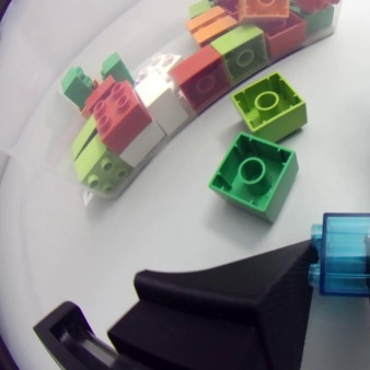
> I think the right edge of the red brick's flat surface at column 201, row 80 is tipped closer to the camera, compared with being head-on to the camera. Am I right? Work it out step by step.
Normal (right, down, forward): [0.44, 0.68, -0.59]
Result: No
